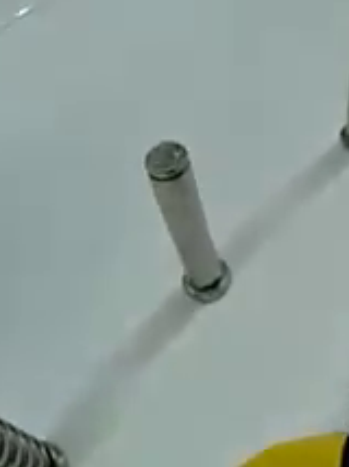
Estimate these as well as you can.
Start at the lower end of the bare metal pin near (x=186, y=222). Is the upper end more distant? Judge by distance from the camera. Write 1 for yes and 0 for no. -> 0
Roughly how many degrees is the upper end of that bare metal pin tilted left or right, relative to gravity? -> 0°
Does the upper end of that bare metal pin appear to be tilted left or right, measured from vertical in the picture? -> left
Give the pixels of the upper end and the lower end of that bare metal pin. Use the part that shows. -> (x=162, y=142) and (x=214, y=300)
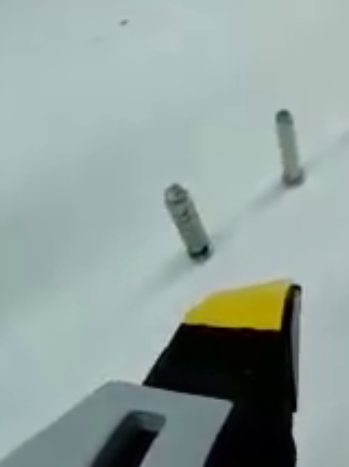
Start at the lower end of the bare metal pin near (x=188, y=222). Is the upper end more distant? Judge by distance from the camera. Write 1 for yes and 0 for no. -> 0
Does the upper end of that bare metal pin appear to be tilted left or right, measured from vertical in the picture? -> left
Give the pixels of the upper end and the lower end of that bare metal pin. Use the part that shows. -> (x=171, y=185) and (x=205, y=258)
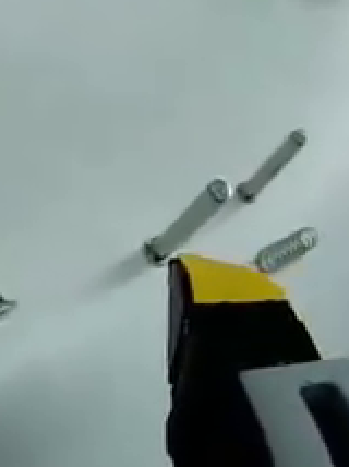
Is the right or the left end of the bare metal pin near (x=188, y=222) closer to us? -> the right end
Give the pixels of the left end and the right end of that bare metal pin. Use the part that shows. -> (x=148, y=259) and (x=226, y=183)
